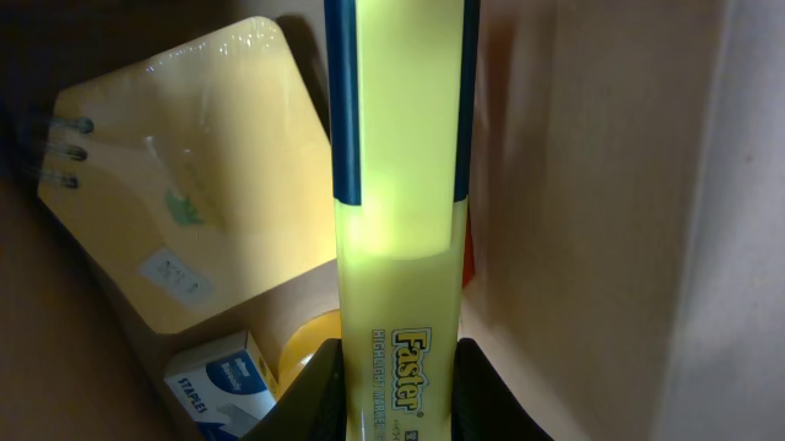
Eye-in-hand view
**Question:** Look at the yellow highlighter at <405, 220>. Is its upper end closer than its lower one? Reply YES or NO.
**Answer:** YES

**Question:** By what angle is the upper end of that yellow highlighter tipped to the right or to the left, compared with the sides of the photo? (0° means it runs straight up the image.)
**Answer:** right by 1°

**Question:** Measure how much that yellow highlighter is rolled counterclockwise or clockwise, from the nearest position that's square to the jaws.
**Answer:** 0°

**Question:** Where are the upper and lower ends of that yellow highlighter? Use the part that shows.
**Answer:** <407, 0> and <402, 440>

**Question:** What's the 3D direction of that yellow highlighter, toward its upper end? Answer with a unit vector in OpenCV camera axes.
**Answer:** [0.00, -0.93, -0.37]

